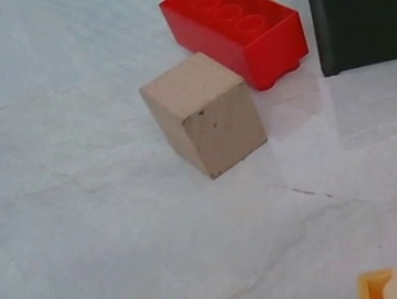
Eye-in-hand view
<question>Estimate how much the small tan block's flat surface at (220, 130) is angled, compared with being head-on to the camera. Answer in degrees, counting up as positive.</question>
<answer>-25</answer>
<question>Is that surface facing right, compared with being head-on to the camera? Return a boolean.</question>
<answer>True</answer>
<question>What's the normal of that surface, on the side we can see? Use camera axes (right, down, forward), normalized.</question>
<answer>[0.48, 0.39, -0.78]</answer>
